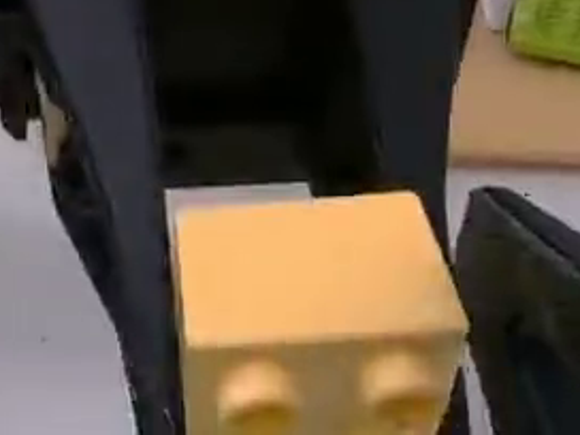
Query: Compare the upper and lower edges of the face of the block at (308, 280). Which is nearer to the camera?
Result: lower
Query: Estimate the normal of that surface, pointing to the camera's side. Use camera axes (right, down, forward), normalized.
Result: x=0.02, y=-0.59, z=-0.81
